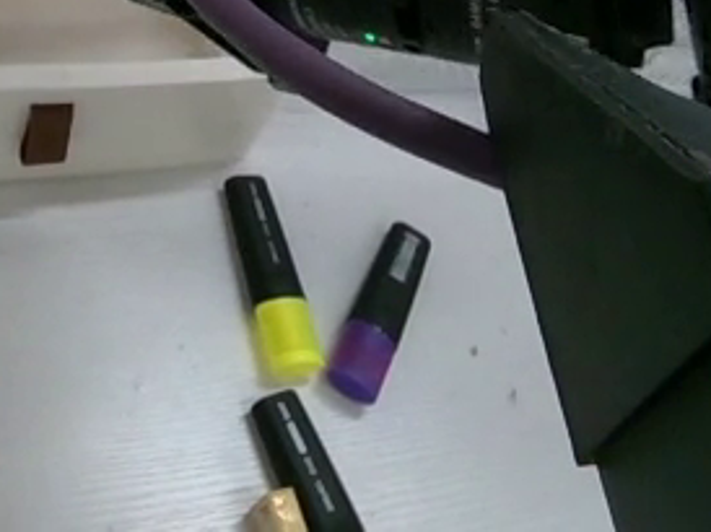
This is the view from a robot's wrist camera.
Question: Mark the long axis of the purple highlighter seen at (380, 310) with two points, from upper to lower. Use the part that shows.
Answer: (413, 228) and (346, 395)

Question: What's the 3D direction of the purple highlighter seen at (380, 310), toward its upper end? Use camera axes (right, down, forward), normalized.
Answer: x=0.33, y=-0.70, z=0.64

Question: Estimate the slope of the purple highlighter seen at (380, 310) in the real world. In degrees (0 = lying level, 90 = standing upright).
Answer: 1°.

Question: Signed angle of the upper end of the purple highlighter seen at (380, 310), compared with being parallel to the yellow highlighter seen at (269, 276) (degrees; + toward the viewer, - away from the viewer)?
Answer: -16

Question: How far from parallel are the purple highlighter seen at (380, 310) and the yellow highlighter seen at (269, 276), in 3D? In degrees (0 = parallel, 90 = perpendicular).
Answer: 39°.

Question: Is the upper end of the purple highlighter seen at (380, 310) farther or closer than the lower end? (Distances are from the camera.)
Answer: Farther.

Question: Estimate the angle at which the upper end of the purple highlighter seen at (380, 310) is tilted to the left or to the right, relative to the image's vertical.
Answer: 22° right.

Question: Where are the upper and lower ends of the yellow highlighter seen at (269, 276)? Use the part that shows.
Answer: (242, 174) and (297, 384)

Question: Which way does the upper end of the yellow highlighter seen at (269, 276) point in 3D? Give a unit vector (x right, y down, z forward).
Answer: x=-0.28, y=-0.87, z=0.41

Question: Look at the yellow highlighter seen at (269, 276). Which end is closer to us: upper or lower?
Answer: Lower.

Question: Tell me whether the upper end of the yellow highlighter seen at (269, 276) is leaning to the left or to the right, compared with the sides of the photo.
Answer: Left.

